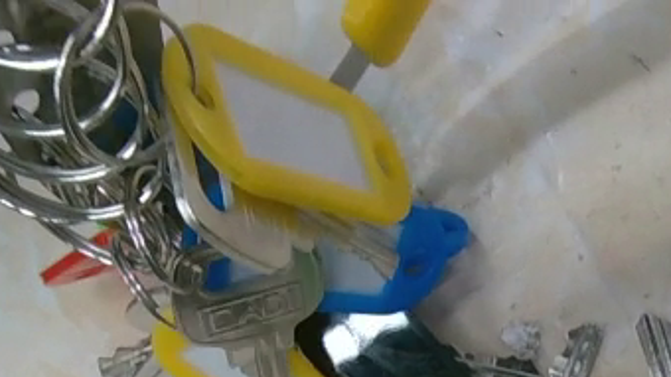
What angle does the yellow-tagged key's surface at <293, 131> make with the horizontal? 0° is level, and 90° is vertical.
67 deg.
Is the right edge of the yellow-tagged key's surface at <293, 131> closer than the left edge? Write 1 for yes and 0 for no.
0
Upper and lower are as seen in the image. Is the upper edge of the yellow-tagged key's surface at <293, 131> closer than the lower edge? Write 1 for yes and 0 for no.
0
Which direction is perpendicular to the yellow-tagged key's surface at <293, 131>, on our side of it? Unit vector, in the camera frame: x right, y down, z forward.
(0.67, -0.50, -0.55)
